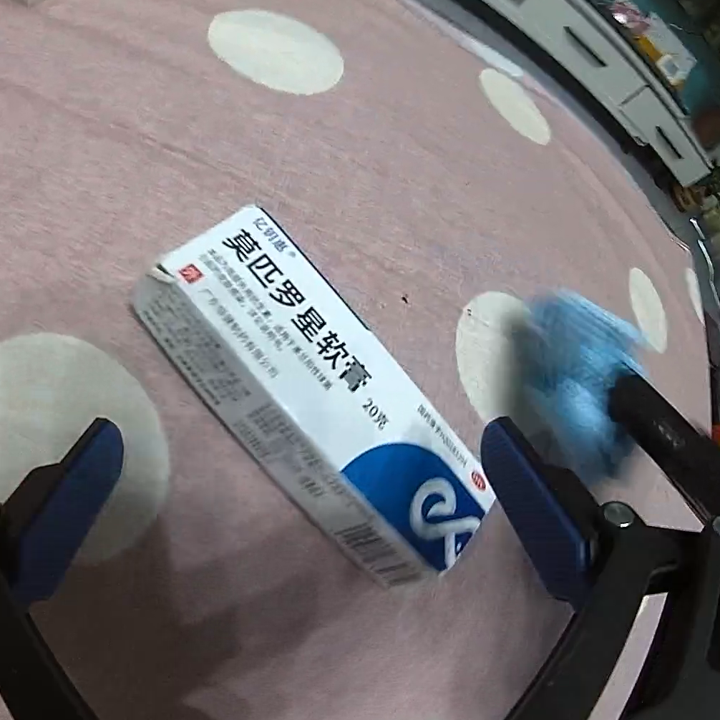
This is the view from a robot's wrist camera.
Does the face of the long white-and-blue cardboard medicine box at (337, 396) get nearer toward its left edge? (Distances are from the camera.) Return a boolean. true
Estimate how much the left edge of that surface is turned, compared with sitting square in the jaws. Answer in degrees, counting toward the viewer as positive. 22
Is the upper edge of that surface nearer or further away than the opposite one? further away
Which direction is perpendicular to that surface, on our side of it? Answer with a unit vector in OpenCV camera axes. [0.50, -0.23, -0.83]
